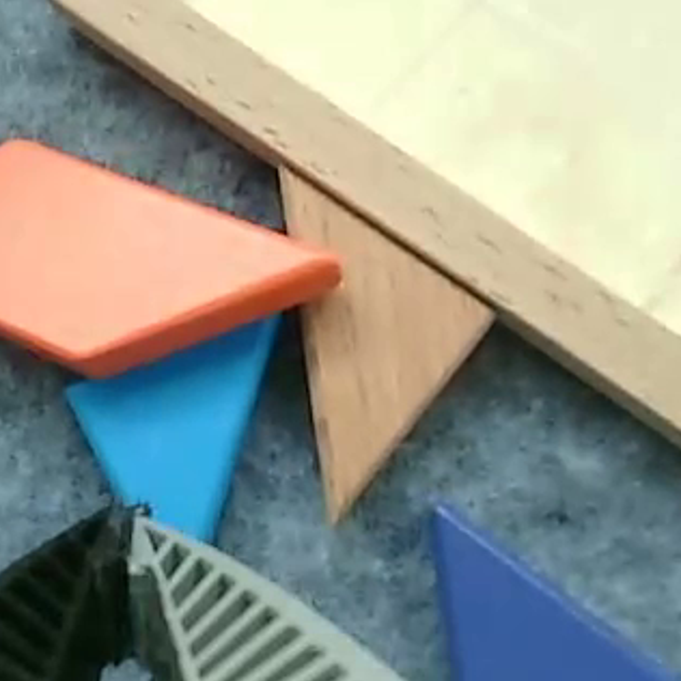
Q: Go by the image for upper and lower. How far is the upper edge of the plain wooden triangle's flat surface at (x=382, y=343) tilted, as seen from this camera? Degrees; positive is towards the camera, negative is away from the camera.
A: -7
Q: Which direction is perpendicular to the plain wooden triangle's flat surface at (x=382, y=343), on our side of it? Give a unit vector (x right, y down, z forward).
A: [-0.01, -0.12, -0.99]
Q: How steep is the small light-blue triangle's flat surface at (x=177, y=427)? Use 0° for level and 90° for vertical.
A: 2 deg.
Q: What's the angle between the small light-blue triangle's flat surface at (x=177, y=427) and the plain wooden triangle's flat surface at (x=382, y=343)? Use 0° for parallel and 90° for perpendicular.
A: 1 deg.
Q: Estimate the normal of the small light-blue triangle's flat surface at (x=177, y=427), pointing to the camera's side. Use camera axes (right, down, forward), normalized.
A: [-0.02, -0.12, -0.99]
